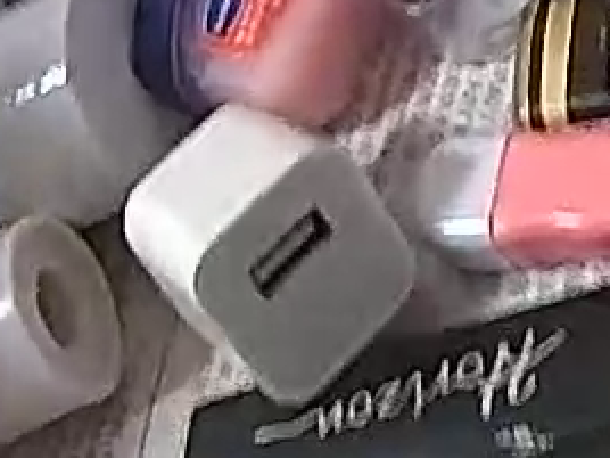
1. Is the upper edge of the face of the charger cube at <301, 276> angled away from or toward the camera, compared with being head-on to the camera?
Toward the camera
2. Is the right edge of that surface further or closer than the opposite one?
Further
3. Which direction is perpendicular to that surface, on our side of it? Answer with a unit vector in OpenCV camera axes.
x=0.41, y=0.25, z=-0.88
